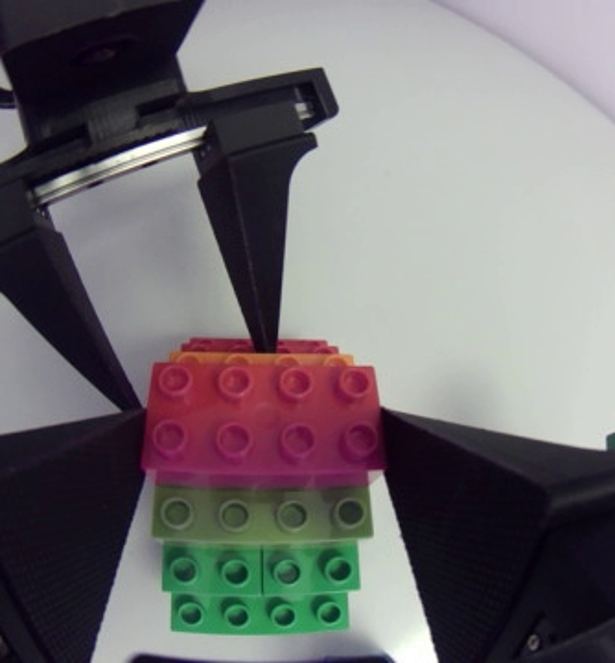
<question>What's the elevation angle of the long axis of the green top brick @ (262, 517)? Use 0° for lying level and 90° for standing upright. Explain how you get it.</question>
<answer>Ends: right (370, 512); left (154, 513)
Axis, left to right (right, down, forward): x=0.99, y=0.01, z=0.15
Up: x=0.09, y=-0.44, z=-0.89
Result: 3°</answer>
